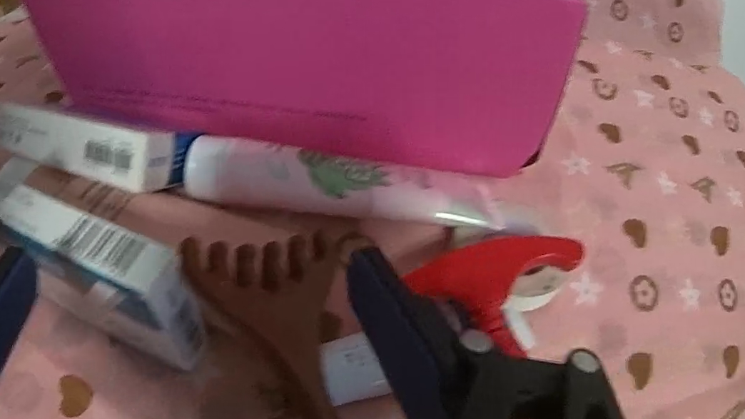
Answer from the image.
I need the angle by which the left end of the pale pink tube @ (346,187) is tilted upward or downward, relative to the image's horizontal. 8 degrees upward
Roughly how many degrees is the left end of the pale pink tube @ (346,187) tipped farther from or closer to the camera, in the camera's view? 0 degrees
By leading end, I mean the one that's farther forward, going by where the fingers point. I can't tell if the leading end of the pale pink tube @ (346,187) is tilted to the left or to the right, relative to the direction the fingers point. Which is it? to the left
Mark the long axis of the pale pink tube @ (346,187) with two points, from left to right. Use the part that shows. (184,163) and (505,207)
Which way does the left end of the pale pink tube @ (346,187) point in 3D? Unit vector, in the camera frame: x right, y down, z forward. (-0.99, -0.15, -0.06)
